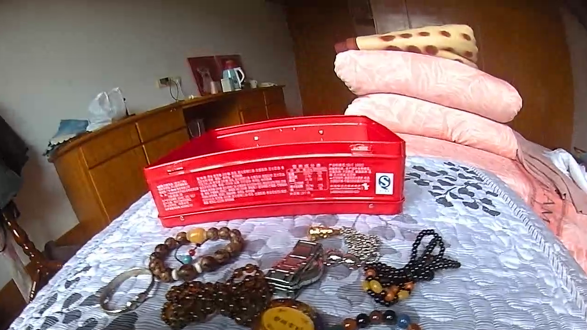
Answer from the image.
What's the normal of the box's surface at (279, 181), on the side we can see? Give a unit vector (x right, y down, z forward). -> x=-0.07, y=0.26, z=-0.96
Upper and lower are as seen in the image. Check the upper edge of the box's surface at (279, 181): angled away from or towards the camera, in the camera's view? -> Towards.
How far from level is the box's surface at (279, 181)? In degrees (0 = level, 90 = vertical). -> 90°.
